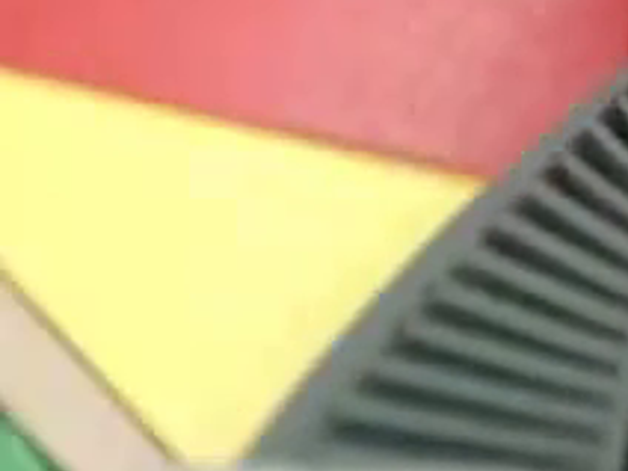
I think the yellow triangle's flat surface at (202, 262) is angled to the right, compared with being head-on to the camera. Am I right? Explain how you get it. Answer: Normal (right, down, forward): x=-0.34, y=0.62, z=-0.71
Result: No
